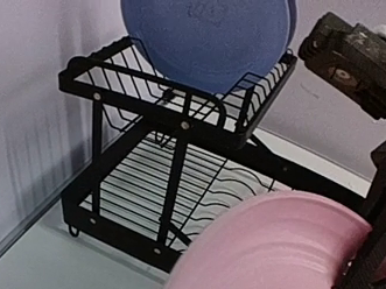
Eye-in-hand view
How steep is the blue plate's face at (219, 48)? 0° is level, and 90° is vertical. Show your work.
Normal (right, down, forward): (-0.47, 0.23, -0.85)
Up: (0.16, -0.80, -0.58)
Result: 77°
